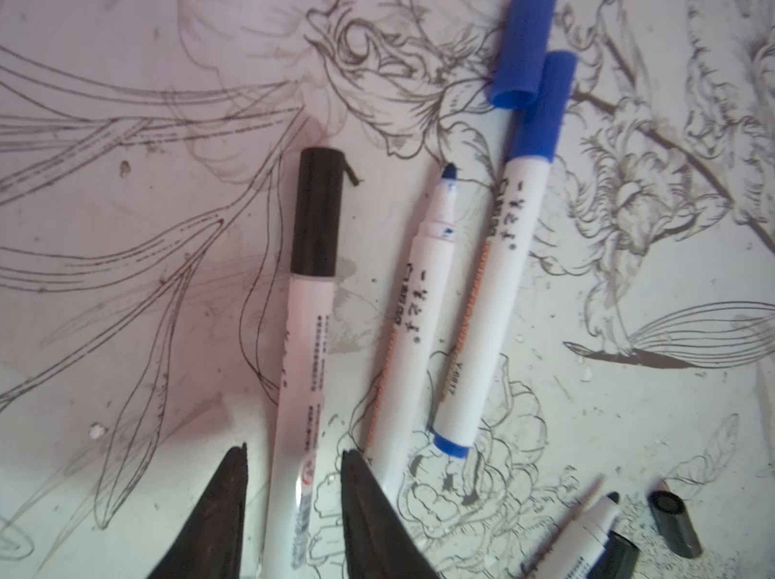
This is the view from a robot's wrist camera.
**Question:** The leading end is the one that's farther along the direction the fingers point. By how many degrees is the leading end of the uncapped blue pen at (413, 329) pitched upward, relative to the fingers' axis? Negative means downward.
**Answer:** 67

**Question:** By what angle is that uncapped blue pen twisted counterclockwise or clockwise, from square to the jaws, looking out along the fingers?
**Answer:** CW by 13 deg

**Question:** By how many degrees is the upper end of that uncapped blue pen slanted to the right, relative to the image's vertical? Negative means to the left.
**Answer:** 13

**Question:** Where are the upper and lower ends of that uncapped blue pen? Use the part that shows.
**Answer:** (450, 167) and (375, 498)

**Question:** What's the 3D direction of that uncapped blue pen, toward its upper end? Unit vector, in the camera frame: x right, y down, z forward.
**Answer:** (0.22, -0.97, -0.02)

